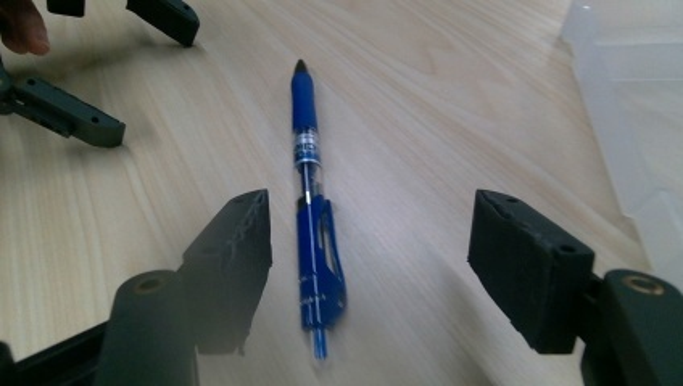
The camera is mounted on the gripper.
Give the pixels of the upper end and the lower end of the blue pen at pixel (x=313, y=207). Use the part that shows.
(x=298, y=60) and (x=328, y=358)
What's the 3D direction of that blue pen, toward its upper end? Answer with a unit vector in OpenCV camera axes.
[-0.13, -0.83, 0.54]
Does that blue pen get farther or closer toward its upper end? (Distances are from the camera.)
farther
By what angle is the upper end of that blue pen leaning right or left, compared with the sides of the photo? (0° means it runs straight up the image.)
left by 6°
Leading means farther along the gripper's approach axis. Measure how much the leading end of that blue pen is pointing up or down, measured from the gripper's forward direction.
up by 39°
